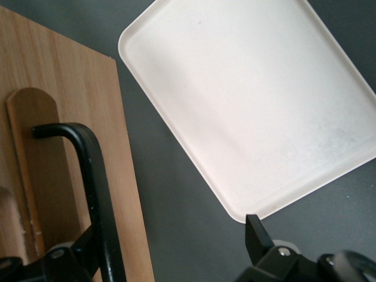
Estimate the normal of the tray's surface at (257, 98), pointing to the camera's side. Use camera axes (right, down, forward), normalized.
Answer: (-0.24, 0.12, -0.96)
